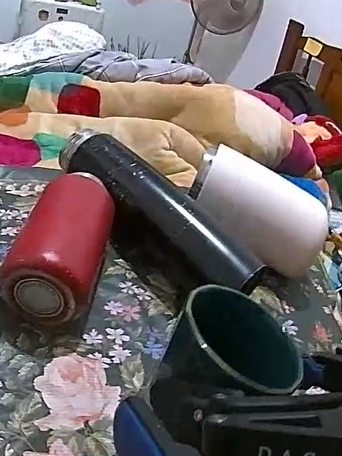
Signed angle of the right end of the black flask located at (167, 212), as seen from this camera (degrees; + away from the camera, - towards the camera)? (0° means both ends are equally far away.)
-26
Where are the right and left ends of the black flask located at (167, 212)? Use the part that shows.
(253, 297) and (74, 134)
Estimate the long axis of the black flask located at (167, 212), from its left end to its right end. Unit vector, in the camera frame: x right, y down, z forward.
(0.69, 0.62, -0.37)
